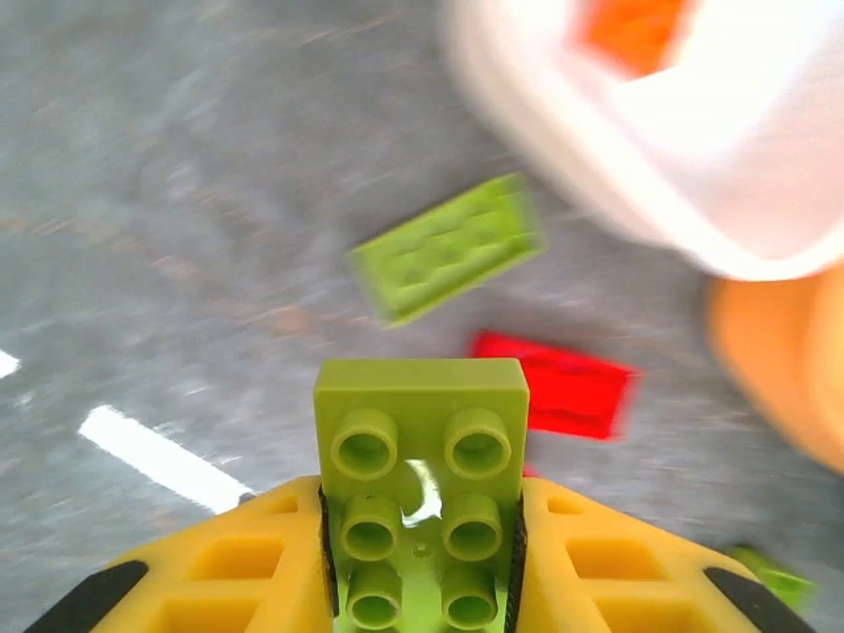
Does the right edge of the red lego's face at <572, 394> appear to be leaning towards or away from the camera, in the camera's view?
away
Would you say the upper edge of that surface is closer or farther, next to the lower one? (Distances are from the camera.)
closer
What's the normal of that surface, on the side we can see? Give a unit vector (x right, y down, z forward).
(0.25, 0.19, -0.95)
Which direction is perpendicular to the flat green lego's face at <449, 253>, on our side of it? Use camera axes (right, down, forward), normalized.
(0.25, 0.17, -0.95)
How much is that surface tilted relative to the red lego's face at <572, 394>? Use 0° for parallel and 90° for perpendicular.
1 degree
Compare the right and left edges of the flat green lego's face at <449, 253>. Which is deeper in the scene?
right
